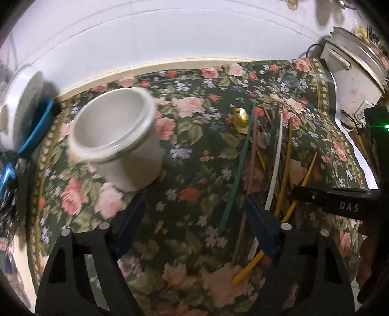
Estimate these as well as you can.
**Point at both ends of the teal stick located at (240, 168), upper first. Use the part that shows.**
(254, 102) and (219, 232)

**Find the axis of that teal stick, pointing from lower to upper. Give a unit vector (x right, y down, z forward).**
[0.38, -0.79, 0.49]

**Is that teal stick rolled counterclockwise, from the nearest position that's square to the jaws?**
nope

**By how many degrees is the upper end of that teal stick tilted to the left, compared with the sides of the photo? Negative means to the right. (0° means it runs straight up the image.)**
-15

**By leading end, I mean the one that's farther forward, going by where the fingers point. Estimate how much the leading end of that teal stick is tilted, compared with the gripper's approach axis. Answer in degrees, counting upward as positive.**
43

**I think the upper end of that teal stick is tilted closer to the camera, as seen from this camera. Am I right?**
nope

